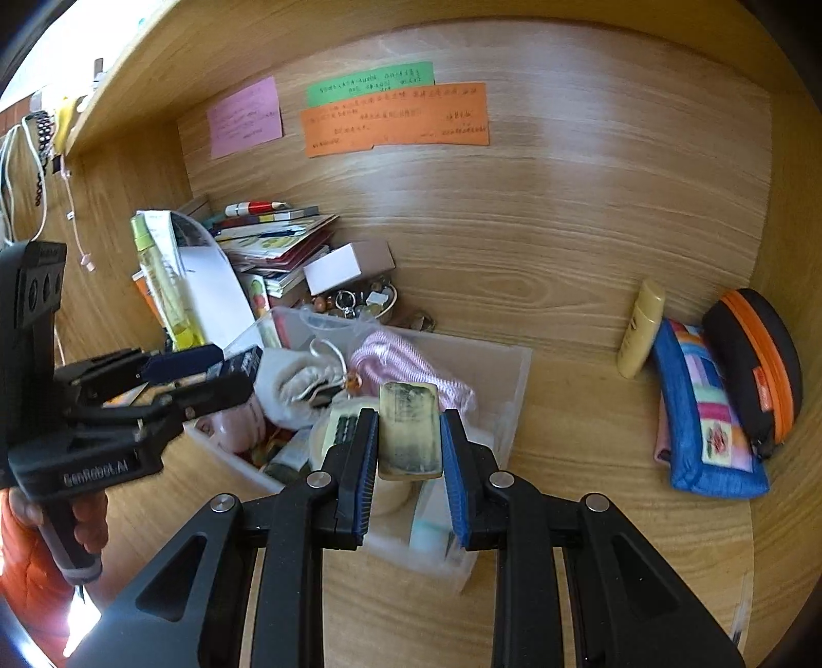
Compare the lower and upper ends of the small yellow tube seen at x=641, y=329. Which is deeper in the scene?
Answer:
Lower.
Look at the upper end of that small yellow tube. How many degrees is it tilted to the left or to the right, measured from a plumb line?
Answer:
Left by 2 deg.
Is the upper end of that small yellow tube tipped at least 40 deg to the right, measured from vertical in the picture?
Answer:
No.
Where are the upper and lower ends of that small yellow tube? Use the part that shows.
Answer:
x=654, y=280 and x=624, y=377
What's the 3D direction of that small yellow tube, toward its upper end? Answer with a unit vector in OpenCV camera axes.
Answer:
(-0.10, -0.83, -0.55)
